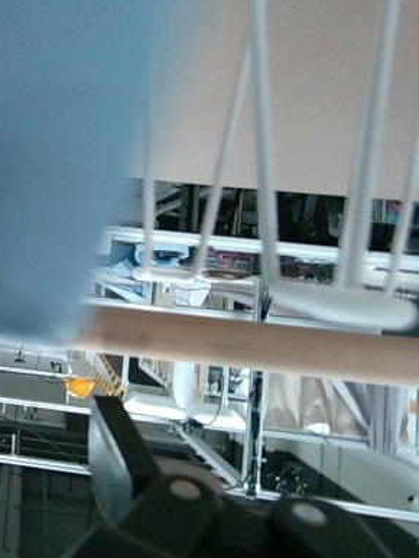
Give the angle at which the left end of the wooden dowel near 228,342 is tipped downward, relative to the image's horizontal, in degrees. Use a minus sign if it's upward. -8
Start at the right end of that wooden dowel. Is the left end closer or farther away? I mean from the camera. closer
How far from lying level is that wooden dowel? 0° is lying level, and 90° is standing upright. 1°
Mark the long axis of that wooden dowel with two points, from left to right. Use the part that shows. 78,322 and 418,368
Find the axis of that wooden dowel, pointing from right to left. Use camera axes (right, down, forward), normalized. [-0.94, -0.11, -0.33]
